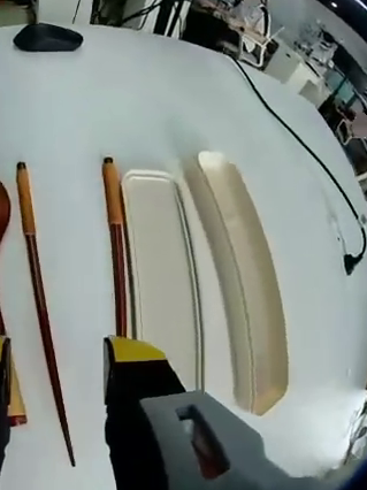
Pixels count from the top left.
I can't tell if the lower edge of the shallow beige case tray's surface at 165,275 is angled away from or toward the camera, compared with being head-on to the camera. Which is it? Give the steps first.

Normal (right, down, forward): (0.50, -0.33, -0.80)
Result: toward

